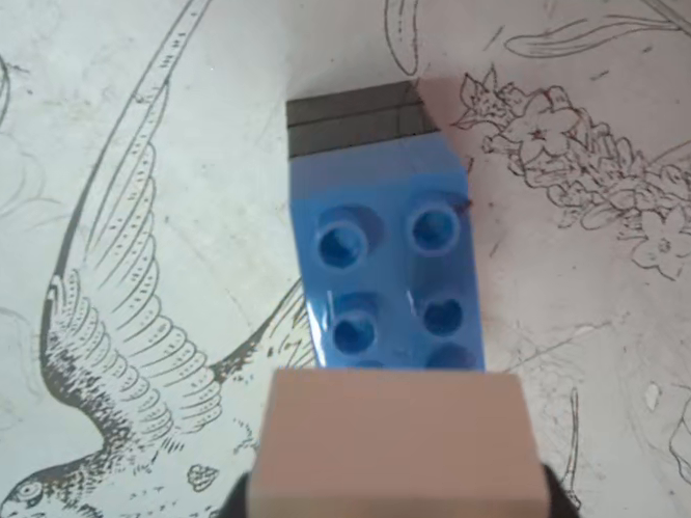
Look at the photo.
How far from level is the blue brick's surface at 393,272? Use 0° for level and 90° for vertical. 4°
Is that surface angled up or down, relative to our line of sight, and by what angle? 25° down
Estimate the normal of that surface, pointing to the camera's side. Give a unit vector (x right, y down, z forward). [0.05, 0.41, -0.91]
